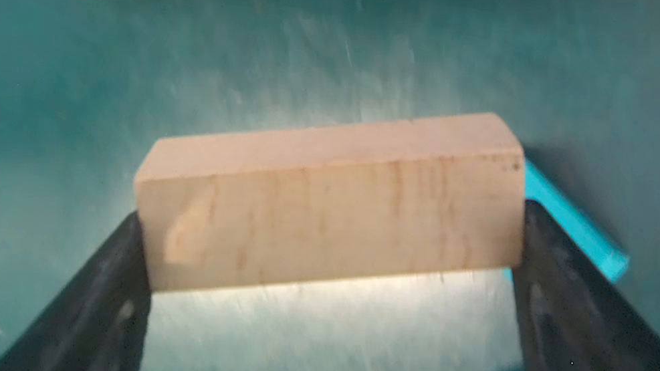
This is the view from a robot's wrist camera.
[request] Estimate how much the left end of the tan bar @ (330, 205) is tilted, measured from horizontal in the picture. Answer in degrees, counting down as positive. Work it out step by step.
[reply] Ends: left (131, 216); right (531, 195)
Result: 3
